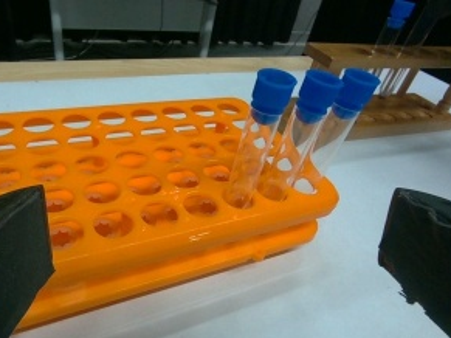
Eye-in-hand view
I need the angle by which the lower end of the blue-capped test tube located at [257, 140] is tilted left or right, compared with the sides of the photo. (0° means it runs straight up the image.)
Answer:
18 degrees left.
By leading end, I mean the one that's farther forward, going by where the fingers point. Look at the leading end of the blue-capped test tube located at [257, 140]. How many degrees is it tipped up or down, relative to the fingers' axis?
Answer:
62 degrees down.
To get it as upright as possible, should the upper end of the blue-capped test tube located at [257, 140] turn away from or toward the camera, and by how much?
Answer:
Turn it 5 degrees away from the camera.
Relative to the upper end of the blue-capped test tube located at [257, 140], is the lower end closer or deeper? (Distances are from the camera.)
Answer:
Deeper.
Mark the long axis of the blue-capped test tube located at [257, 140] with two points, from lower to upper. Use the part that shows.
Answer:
[235, 206] and [280, 70]
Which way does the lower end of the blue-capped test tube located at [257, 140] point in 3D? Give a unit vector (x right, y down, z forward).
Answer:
x=-0.19, y=0.73, z=0.65
